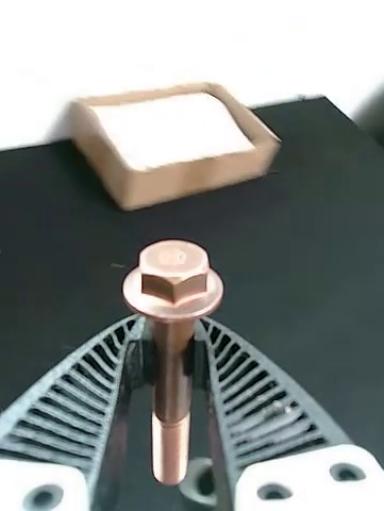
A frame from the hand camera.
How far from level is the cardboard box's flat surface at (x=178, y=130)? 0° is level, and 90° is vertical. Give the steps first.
Normal (right, down, forward): [0.25, -0.63, -0.74]
Up: [0.23, -0.64, -0.73]
Result: 1°
